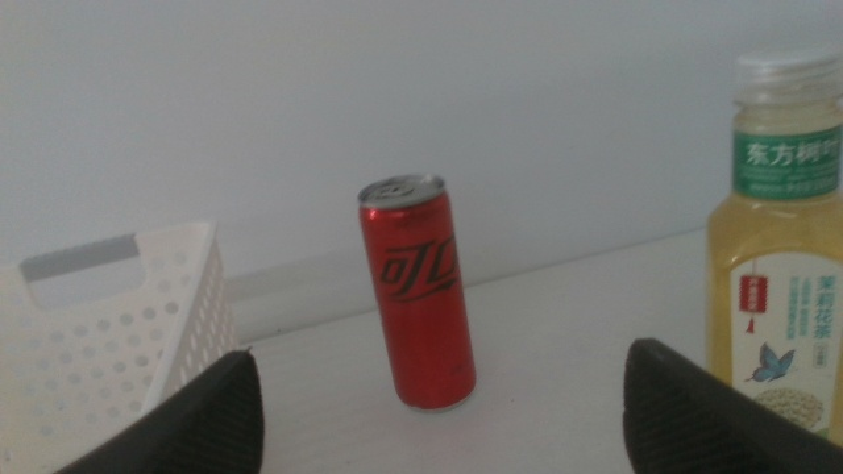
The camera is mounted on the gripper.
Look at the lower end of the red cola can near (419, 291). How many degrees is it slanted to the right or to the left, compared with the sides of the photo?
8° right
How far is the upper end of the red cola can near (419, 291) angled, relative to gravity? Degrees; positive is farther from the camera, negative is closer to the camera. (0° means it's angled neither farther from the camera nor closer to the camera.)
-3
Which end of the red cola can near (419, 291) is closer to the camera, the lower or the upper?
upper
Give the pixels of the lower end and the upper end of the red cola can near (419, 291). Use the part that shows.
(436, 410) and (402, 176)
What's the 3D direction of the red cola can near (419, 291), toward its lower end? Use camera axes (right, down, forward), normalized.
[0.12, 0.90, 0.41]
